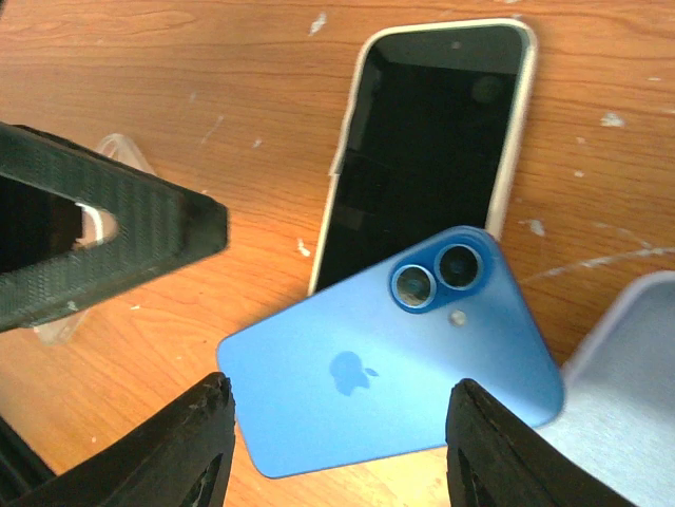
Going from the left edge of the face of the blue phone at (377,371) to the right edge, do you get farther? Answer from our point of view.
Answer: no
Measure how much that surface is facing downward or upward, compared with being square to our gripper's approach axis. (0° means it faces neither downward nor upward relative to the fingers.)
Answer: upward by 25°
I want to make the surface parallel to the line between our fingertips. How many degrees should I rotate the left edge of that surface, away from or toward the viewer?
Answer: turn it toward the viewer by 30°
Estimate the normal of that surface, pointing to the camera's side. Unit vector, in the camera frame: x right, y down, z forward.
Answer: [-0.51, 0.05, -0.86]
